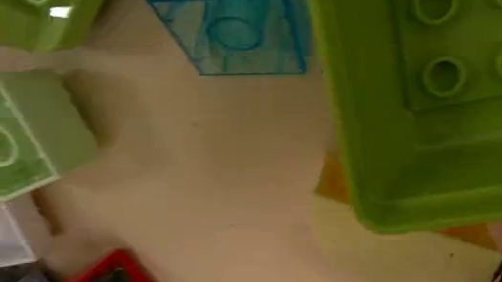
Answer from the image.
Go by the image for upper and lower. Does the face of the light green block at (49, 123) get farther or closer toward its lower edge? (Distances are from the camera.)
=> closer
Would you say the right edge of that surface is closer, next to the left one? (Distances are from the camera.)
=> no
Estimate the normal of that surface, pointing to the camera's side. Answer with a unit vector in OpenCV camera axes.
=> (0.87, -0.33, -0.38)
